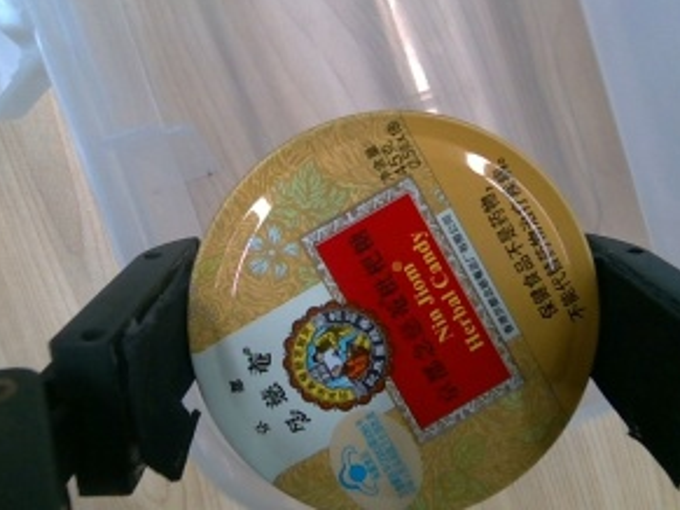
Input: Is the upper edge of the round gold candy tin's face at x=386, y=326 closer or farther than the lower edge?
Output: closer
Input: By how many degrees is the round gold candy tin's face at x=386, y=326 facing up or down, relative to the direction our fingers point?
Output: 15 degrees up
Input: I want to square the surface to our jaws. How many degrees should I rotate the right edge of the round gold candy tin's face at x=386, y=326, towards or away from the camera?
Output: turn it 1 degree towards the camera
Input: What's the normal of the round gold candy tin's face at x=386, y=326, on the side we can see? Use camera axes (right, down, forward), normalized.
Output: [0.02, 0.10, -0.99]
